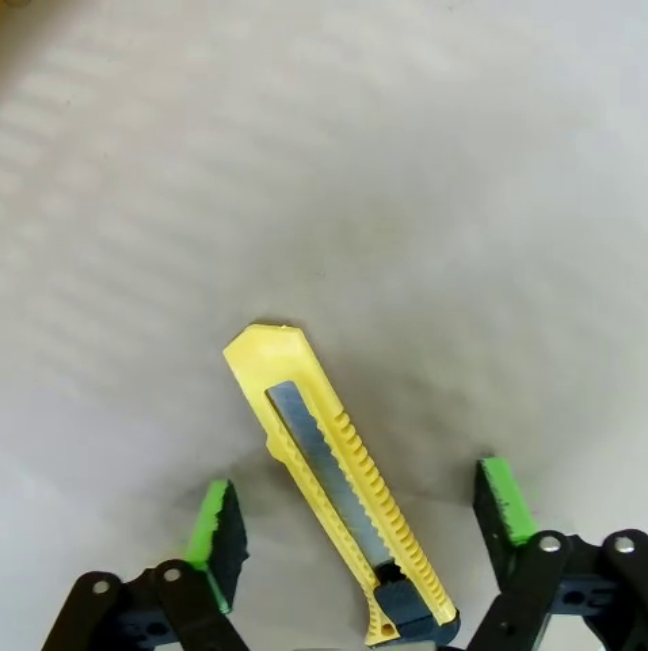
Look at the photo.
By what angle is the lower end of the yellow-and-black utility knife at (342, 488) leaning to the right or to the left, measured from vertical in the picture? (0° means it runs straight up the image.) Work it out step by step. Ends: lower (437, 648); upper (252, 323)
Result: Right by 30 degrees.
